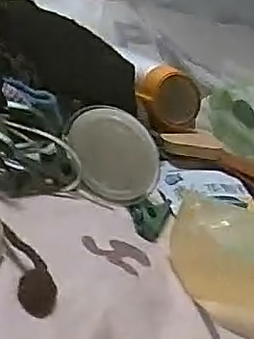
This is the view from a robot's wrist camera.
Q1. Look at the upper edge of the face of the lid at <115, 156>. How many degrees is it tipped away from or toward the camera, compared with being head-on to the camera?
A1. toward by 12°

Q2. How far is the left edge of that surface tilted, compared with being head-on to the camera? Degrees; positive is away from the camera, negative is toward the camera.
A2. 15

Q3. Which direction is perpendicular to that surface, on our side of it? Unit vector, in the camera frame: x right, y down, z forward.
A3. (-0.24, 0.22, -0.94)

